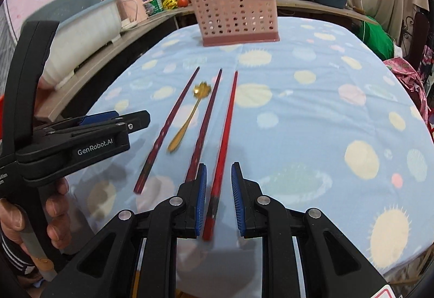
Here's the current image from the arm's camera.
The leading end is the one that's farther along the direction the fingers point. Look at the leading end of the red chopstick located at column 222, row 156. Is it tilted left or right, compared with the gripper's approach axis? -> right
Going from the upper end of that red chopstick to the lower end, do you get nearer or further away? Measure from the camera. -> nearer
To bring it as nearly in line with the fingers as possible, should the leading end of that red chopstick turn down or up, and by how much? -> turn it 35° down
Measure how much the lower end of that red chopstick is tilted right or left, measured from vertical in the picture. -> 10° left
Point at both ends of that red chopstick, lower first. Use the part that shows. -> column 206, row 240 and column 236, row 71
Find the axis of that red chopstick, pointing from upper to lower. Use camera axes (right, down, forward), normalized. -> x=-0.17, y=0.82, z=-0.54
